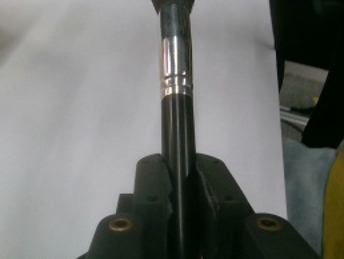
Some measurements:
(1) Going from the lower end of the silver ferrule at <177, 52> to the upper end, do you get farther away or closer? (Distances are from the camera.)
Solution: farther away
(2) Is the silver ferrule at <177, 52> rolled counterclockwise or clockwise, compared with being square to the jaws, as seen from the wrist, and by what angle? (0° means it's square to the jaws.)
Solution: 0 degrees
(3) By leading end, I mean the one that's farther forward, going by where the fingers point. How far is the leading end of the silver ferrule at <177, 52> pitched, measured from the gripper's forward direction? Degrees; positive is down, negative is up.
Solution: -52
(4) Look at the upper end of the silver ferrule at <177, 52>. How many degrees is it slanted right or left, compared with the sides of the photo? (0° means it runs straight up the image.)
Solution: left by 2 degrees
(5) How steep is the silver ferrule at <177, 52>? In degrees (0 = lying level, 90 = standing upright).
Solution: 16 degrees
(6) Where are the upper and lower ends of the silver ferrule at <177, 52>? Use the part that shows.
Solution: <175, 4> and <178, 96>
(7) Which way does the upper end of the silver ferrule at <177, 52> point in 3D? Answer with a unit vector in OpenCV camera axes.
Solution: x=-0.03, y=-0.90, z=0.44
